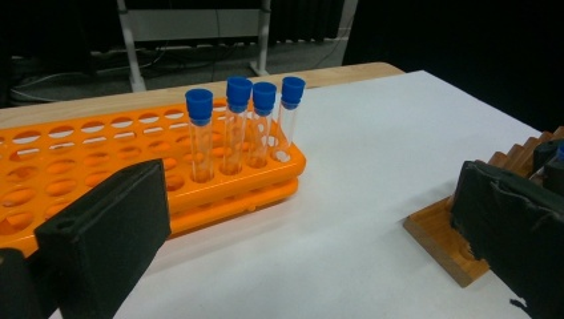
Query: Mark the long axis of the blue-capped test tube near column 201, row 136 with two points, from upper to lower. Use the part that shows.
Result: column 199, row 89 and column 202, row 182
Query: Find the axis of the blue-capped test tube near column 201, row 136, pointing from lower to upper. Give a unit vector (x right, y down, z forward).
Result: [0.16, -0.72, -0.67]
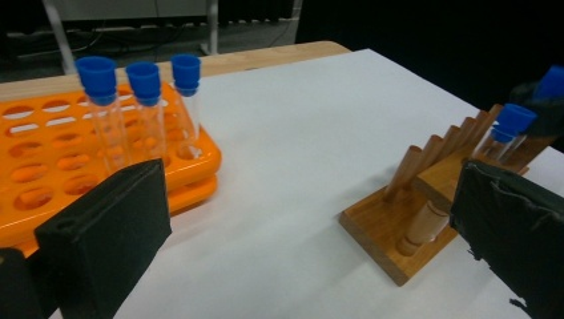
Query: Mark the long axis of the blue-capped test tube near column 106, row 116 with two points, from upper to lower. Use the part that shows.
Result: column 94, row 56 and column 118, row 172
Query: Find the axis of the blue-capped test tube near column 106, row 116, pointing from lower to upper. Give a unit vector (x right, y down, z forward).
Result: [0.26, -0.67, -0.70]
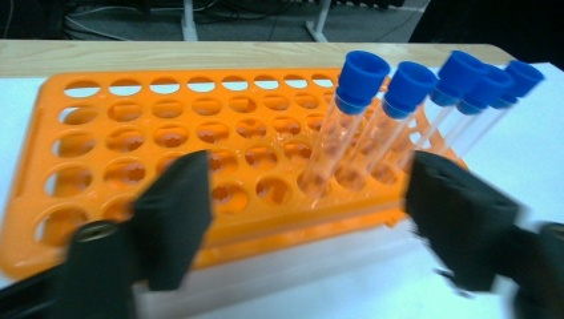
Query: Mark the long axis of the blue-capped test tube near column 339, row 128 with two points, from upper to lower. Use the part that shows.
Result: column 372, row 54 and column 309, row 196
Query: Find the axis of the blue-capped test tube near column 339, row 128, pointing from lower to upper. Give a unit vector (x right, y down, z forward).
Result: [0.16, -0.62, -0.77]
